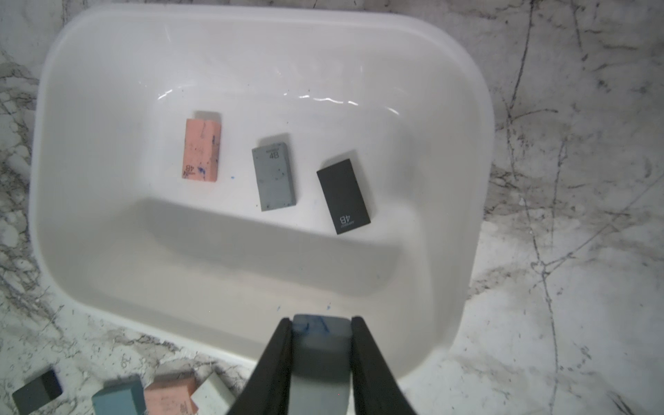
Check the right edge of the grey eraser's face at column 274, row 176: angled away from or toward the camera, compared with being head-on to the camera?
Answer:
Toward.
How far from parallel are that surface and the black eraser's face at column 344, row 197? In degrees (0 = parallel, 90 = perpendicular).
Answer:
2 degrees.
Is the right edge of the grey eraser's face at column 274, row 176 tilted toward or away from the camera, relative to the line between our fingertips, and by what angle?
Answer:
Toward by 8 degrees.
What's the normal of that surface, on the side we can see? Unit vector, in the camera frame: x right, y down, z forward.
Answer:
(-0.11, 0.09, -0.99)
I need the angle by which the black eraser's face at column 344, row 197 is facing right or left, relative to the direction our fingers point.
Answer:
Left by 6 degrees.
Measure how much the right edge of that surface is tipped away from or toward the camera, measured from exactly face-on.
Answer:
Toward by 1 degree.
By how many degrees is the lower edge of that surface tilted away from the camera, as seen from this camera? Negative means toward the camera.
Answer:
4
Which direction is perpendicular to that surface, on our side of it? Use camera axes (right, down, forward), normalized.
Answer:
(-0.07, 0.10, -0.99)
